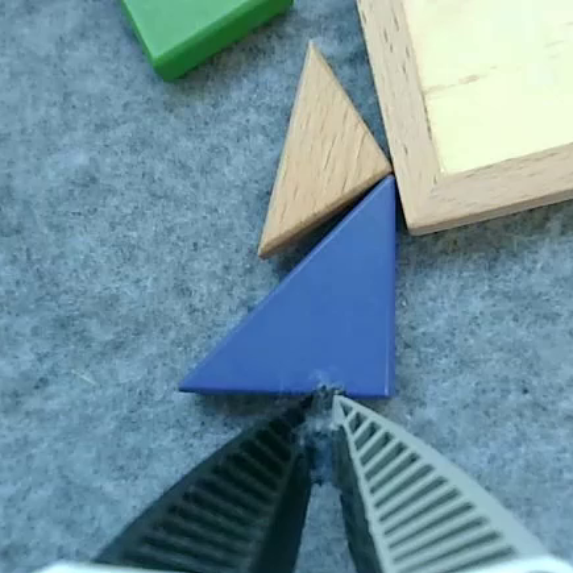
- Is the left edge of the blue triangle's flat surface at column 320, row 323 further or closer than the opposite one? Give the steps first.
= Normal (right, down, forward): x=-0.23, y=-0.12, z=-0.97
Result: further
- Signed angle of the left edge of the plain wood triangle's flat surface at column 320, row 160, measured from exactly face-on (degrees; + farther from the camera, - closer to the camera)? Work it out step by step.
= Normal (right, down, forward): x=-0.26, y=-0.11, z=-0.96
Result: 12
